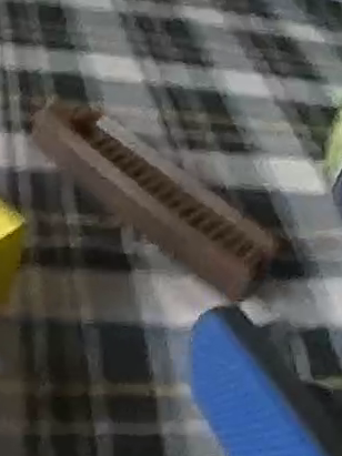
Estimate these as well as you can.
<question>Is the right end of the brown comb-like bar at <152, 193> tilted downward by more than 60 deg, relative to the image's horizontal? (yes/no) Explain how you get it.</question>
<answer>Ends: right <263, 278>; left <38, 110>
Result: no</answer>
